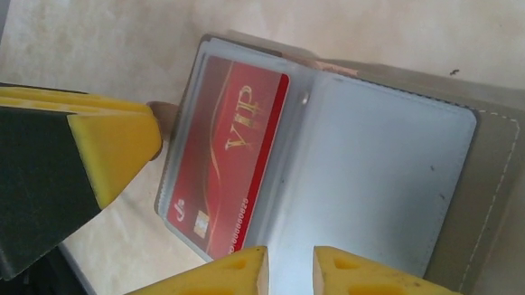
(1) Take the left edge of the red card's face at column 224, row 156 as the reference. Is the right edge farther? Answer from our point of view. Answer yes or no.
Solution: No
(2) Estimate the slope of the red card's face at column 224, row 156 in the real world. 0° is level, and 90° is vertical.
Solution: 2 deg
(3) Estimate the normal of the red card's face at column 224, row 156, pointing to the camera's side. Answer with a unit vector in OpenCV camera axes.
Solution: x=-0.67, y=-0.03, z=-0.74
